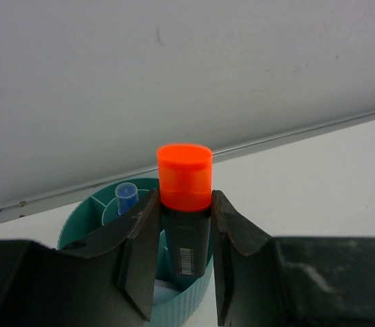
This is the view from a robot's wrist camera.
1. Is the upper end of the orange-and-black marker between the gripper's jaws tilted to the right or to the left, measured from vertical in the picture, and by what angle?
3 degrees left
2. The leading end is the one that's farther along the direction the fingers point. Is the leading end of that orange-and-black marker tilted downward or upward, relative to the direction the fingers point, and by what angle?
69 degrees up
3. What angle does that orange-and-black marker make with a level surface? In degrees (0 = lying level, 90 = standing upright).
79 degrees
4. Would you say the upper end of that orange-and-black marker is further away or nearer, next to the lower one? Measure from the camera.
nearer
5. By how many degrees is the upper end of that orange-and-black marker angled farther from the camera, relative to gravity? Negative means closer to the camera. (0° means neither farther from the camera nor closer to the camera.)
11
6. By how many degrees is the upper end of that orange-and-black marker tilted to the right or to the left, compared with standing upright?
3 degrees left
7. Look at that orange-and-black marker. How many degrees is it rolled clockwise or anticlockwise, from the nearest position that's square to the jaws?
1 degree anticlockwise
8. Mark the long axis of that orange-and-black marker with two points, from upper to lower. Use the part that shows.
(181,143) and (189,277)
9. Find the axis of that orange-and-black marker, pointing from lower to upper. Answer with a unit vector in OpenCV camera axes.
[-0.04, -0.88, -0.48]
